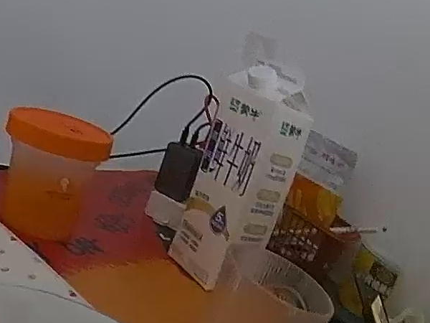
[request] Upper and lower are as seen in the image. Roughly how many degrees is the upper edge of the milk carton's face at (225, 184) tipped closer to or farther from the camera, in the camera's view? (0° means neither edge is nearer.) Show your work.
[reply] Normal (right, down, forward): [-0.64, -0.11, -0.76]
Result: farther by 7°
